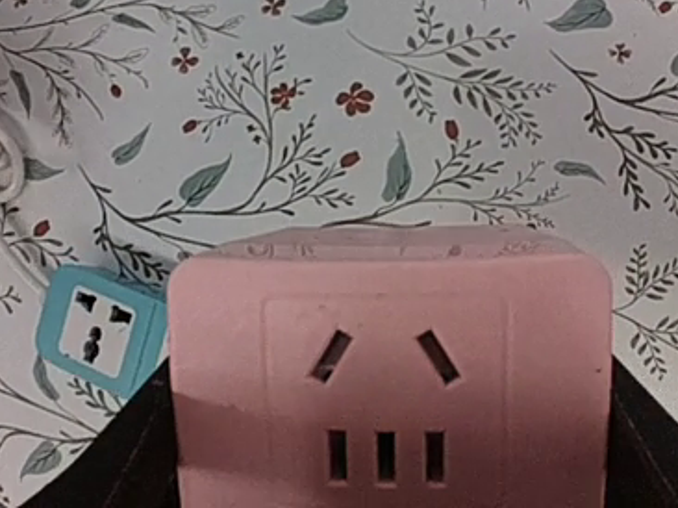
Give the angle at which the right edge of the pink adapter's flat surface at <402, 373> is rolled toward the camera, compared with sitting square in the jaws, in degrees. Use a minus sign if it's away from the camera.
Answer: 5
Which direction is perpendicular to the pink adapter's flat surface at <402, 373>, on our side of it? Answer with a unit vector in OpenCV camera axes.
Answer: x=-0.16, y=0.06, z=-0.99
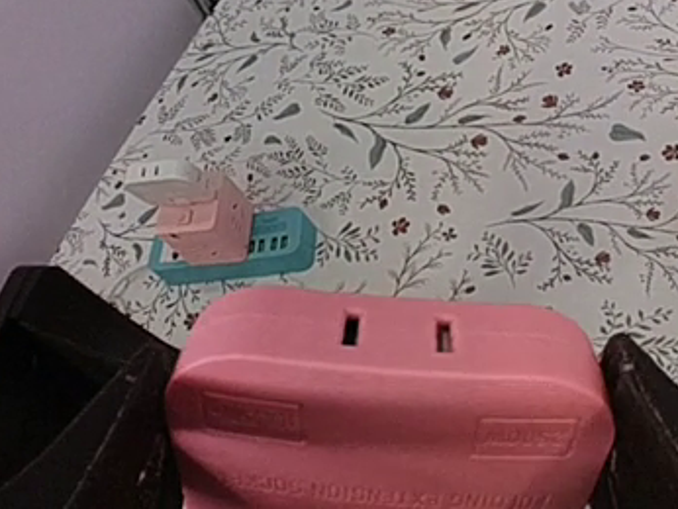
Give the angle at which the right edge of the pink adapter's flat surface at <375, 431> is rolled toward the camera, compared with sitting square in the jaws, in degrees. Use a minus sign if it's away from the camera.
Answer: 2
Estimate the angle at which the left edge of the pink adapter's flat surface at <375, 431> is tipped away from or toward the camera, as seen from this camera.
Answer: Away by 3°
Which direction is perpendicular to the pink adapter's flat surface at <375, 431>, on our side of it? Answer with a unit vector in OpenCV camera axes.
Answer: x=-0.09, y=0.51, z=-0.86
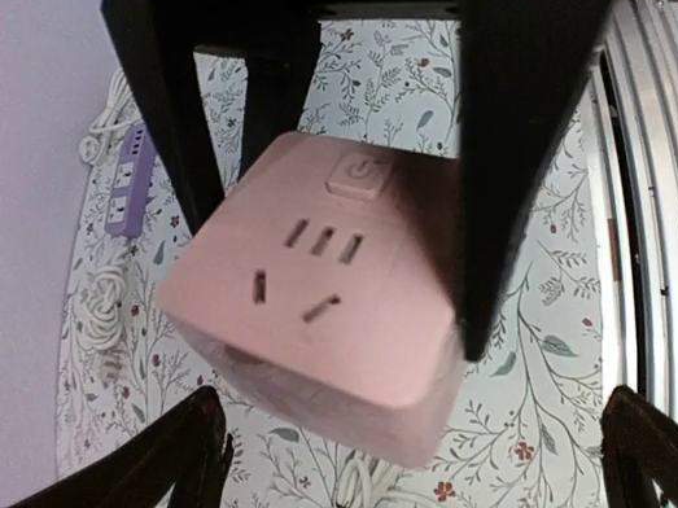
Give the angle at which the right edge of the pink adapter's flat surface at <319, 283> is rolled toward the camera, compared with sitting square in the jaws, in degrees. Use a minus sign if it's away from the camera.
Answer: 3
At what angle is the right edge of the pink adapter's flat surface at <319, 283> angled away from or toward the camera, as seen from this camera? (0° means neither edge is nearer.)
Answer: Toward by 14°
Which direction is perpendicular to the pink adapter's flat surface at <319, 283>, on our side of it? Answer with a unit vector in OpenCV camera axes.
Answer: x=-0.19, y=-0.50, z=-0.85
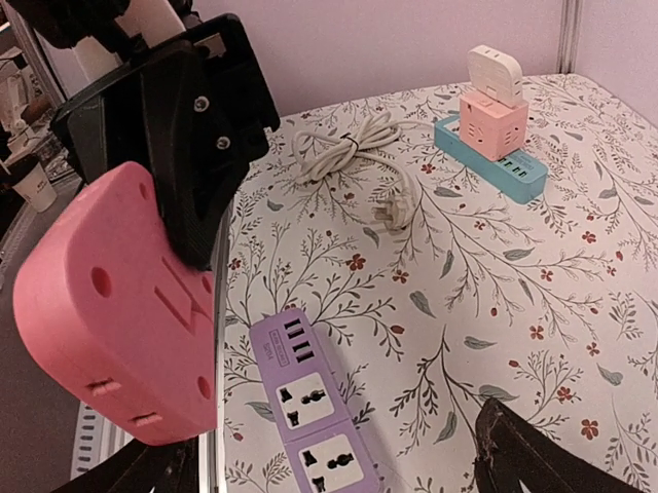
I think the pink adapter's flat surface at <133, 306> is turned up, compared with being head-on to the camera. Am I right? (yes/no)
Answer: Yes
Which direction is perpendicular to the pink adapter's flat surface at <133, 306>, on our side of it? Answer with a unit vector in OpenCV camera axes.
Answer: x=0.93, y=-0.38, z=0.00
